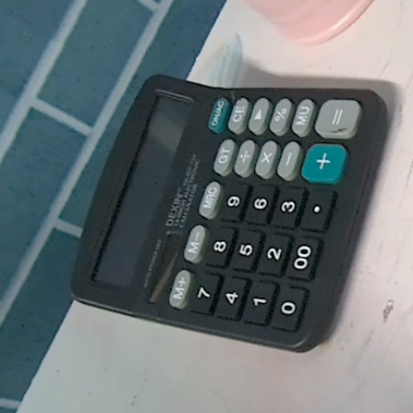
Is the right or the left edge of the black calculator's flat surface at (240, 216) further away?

the left edge

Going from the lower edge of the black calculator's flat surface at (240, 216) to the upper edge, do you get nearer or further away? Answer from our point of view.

further away

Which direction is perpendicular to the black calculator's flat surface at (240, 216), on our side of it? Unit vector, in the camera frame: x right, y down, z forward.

(-0.70, -0.37, -0.61)

